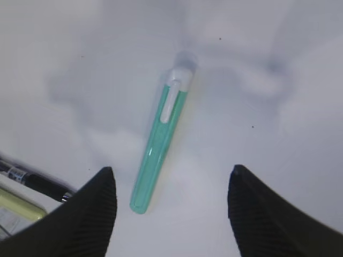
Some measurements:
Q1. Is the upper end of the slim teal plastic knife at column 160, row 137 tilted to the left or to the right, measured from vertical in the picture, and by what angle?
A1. right by 18°

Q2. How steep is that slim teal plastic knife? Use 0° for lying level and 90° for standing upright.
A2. 3°

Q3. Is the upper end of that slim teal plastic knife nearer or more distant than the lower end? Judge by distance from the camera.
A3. nearer

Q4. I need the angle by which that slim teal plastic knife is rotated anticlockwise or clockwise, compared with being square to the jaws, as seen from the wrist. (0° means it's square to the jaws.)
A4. clockwise by 16°

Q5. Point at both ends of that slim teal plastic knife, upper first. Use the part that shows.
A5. column 183, row 67 and column 135, row 212

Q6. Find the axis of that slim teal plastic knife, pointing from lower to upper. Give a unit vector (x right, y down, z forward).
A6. (0.28, -0.81, -0.51)

